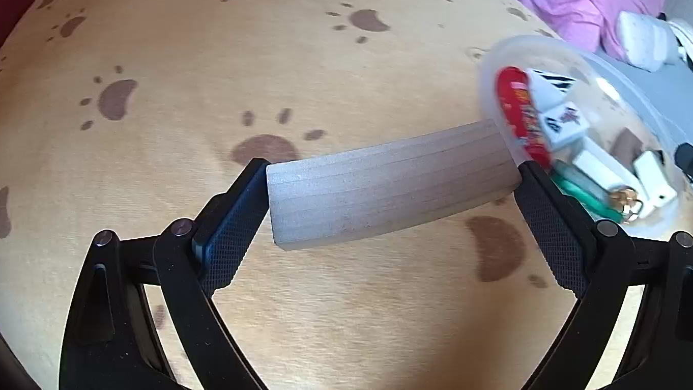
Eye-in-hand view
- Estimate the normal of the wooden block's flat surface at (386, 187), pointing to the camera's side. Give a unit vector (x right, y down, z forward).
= [-0.07, -0.25, -0.96]
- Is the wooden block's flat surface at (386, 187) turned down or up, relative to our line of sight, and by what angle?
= 16 degrees up
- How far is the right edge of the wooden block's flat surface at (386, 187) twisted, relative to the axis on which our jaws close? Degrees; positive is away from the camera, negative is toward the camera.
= 3
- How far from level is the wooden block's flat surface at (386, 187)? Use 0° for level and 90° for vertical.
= 15 degrees
